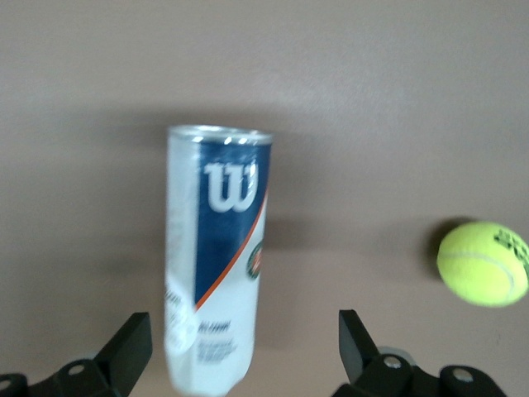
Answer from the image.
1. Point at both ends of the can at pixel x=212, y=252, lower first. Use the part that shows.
x=208, y=396 and x=217, y=126
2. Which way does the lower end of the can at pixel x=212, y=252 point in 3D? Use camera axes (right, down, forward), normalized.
(-0.08, 0.96, 0.26)
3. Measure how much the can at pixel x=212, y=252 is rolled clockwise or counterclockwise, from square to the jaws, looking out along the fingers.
5 degrees clockwise
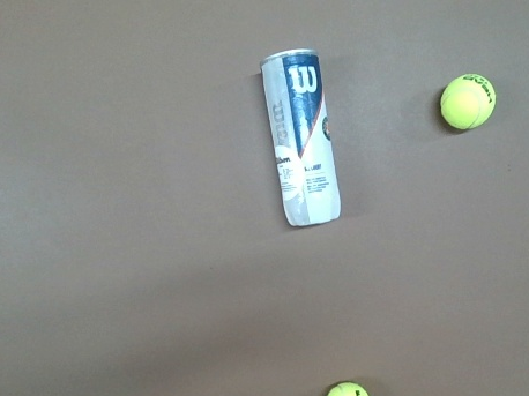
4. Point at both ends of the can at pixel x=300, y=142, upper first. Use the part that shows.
x=286, y=51 and x=313, y=224
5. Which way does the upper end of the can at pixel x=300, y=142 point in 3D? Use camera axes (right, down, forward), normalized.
(-0.17, -0.98, -0.03)
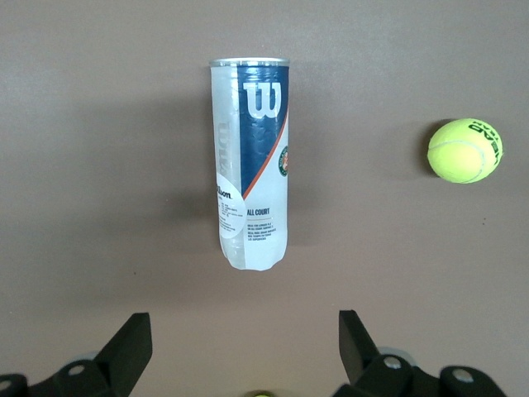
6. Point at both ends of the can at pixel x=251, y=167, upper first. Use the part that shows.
x=249, y=58 and x=253, y=270
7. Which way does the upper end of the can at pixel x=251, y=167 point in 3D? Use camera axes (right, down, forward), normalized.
(0.00, -0.94, -0.34)
